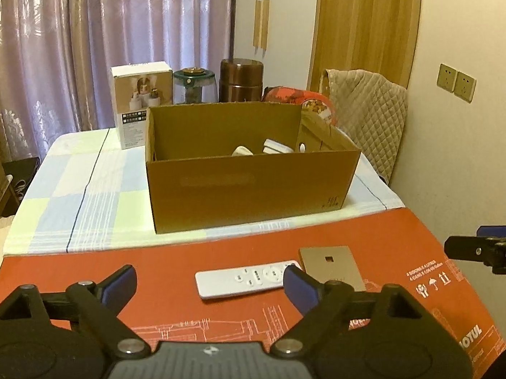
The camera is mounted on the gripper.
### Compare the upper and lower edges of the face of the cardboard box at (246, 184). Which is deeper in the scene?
lower

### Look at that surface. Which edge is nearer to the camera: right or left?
left

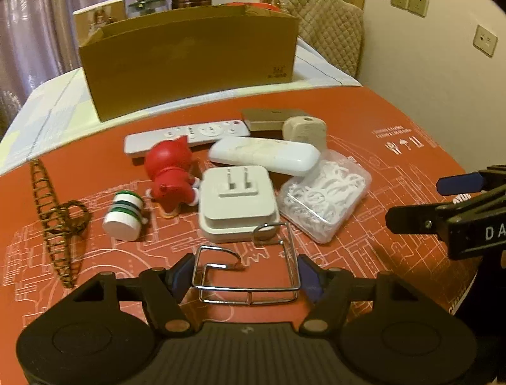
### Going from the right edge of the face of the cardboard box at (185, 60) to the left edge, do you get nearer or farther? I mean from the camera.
nearer

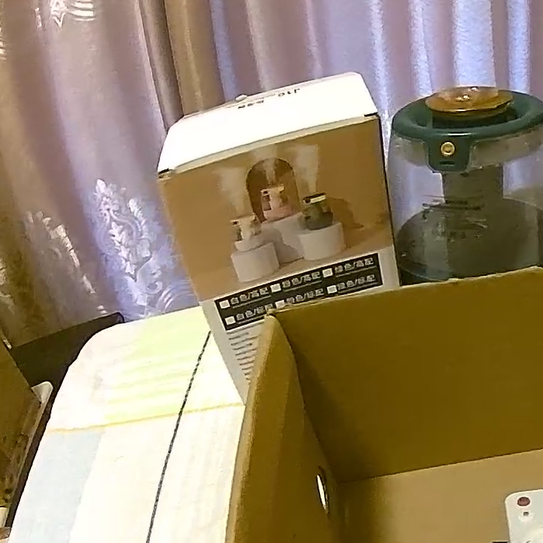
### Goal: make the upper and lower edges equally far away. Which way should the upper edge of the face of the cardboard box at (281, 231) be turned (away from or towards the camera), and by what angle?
turn it away from the camera by 25 deg

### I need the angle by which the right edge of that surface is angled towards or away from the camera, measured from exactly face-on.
away by 3 deg

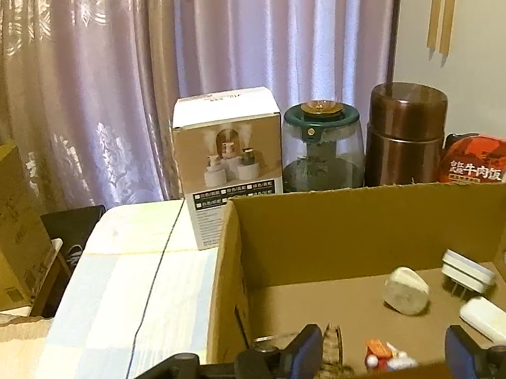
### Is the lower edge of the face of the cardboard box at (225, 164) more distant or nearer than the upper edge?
more distant

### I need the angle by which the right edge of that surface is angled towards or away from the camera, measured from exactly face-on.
away by 5 deg

